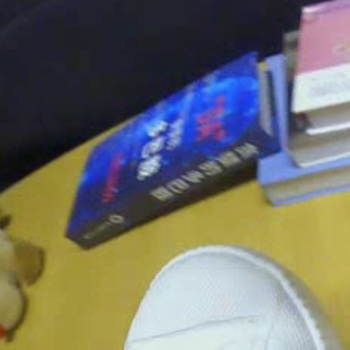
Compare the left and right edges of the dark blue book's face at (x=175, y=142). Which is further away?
The left edge.
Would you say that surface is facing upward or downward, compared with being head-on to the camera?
Upward.
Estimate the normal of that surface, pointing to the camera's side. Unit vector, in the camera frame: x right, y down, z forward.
[-0.67, -0.58, -0.47]
